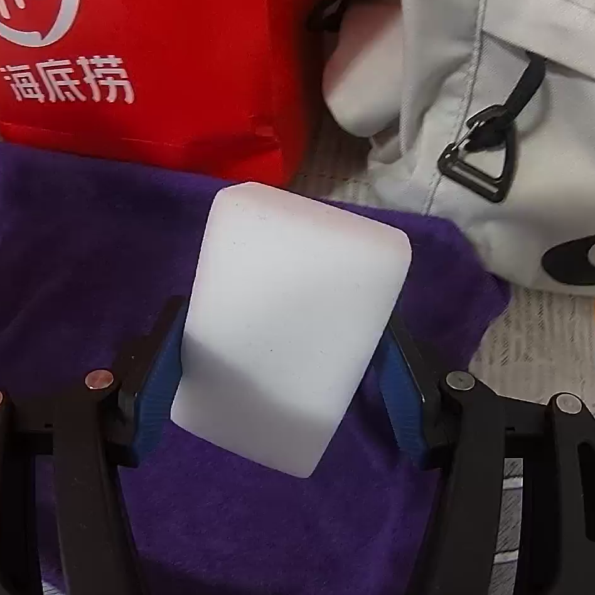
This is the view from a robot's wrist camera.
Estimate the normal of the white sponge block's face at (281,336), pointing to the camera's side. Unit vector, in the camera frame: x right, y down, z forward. [-0.20, 0.30, -0.93]
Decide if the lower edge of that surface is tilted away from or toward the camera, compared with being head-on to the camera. Away
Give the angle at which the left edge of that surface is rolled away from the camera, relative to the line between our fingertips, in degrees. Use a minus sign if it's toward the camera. 14
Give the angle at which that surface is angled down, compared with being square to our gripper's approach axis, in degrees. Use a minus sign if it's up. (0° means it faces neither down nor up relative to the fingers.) -10
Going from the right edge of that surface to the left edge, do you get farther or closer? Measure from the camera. Farther
